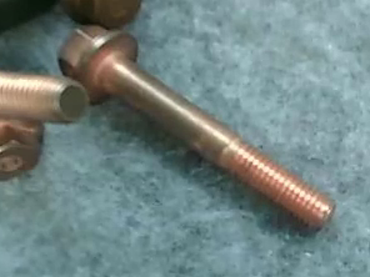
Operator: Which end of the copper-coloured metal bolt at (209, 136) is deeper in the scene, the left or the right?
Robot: Left
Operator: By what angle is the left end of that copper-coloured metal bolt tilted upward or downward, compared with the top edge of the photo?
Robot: 35 degrees up
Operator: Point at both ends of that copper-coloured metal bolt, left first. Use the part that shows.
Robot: (69, 37) and (328, 219)
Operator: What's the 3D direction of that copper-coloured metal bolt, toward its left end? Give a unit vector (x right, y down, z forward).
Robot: [-0.77, -0.56, 0.29]
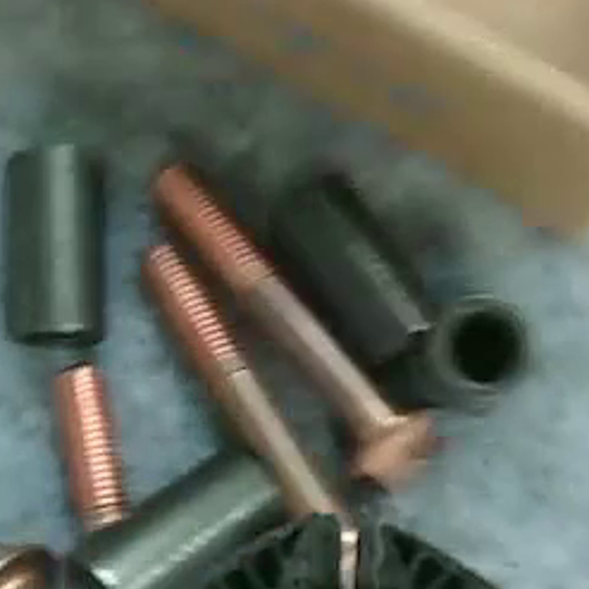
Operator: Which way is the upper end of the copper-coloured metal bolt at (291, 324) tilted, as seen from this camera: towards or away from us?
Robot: Away
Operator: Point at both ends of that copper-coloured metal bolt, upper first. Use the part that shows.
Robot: (160, 172) and (417, 470)
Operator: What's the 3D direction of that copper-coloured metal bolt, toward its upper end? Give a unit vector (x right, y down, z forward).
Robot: [-0.62, -0.72, 0.32]
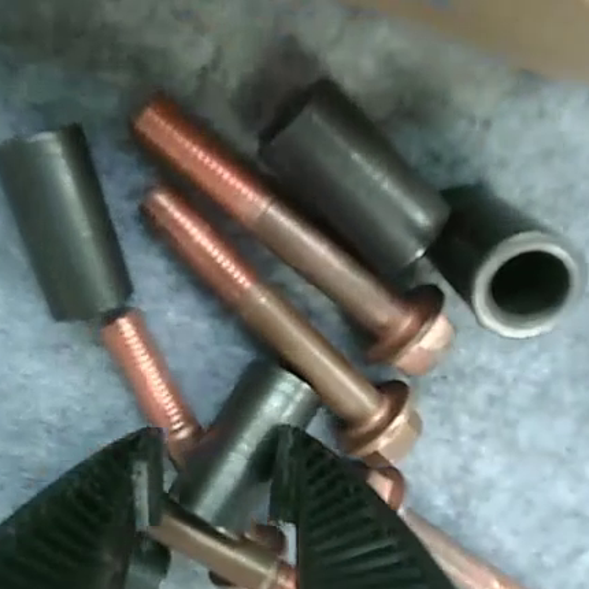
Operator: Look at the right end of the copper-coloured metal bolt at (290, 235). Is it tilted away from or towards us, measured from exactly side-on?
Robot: Away
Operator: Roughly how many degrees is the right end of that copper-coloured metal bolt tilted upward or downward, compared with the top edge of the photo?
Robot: 39 degrees down
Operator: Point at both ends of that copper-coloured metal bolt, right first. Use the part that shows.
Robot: (441, 358) and (140, 112)
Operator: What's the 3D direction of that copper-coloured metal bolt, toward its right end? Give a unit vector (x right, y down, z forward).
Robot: [0.76, 0.61, 0.22]
